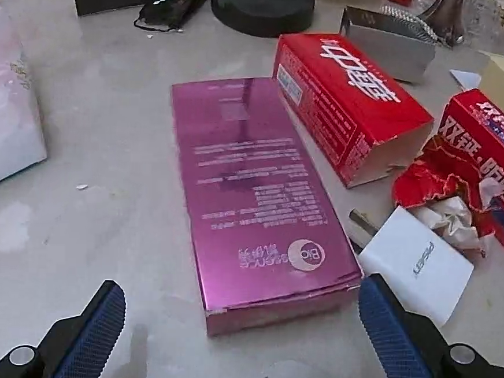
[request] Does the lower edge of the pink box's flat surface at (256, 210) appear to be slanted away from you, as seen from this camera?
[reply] Nope
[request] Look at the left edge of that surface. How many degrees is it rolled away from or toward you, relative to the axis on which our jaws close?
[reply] Toward by 3 degrees
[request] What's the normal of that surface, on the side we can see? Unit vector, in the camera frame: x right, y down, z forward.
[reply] x=0.08, y=-0.63, z=-0.77
